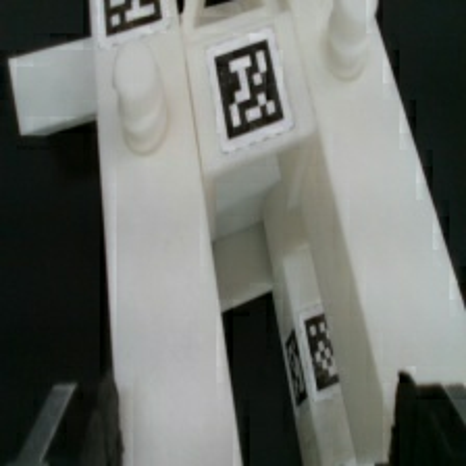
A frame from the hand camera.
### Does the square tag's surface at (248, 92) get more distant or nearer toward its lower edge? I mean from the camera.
nearer

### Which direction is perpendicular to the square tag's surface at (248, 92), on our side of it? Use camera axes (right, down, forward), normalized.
[0.02, -0.31, -0.95]

